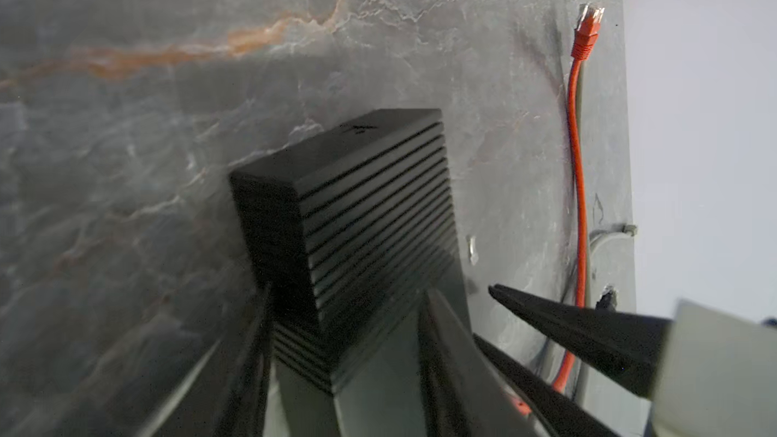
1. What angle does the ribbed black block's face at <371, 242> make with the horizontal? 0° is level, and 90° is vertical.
4 degrees
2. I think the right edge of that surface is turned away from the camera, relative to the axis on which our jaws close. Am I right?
yes
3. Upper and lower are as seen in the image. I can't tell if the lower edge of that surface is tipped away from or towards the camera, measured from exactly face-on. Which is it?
away
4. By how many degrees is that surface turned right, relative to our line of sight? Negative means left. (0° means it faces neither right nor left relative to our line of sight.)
47
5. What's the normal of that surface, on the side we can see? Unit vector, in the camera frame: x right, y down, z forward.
x=0.75, y=0.11, z=-0.65
